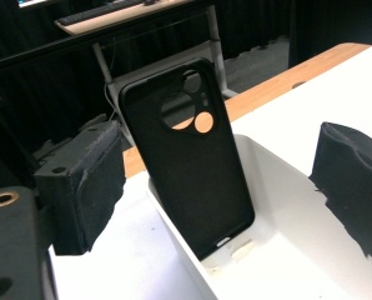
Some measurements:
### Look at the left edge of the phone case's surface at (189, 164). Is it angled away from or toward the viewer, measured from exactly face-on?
Toward the viewer.

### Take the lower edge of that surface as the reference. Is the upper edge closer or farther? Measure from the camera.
Closer.

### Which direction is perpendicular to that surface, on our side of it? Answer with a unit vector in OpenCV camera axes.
[0.39, 0.21, -0.90]

